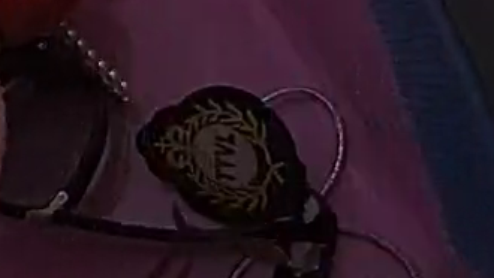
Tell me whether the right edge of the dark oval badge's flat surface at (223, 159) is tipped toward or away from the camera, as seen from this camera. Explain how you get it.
Normal (right, down, forward): (-0.40, 0.25, -0.88)
Result: toward
